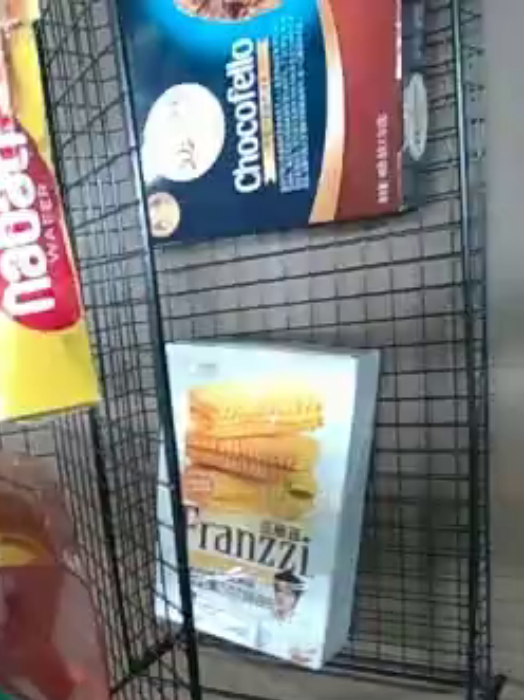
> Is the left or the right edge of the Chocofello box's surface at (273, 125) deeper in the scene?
The left edge.
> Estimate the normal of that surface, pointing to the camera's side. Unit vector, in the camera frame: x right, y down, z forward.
[-0.36, 0.17, -0.92]
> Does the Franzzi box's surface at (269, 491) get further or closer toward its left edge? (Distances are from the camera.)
Further.
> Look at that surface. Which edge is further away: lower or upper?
The lower edge.
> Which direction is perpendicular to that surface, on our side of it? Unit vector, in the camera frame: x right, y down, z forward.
[-0.38, 0.12, -0.92]
